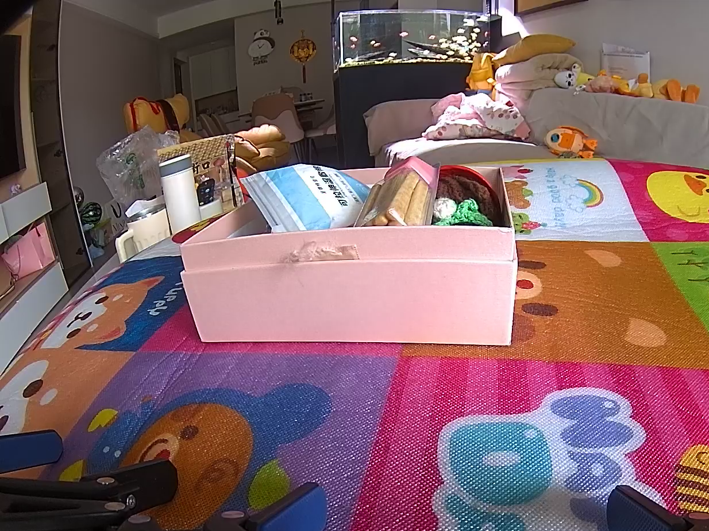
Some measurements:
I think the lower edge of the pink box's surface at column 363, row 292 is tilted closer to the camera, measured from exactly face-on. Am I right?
No
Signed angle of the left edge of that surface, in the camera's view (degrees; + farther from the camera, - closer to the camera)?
16
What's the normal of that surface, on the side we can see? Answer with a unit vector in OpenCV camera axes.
[-0.27, 0.36, -0.89]
